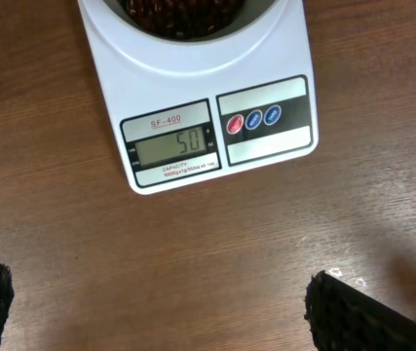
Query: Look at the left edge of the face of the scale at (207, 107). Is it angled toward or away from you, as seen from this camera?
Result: toward
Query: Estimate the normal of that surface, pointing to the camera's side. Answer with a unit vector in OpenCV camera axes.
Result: (0.17, 0.28, -0.94)
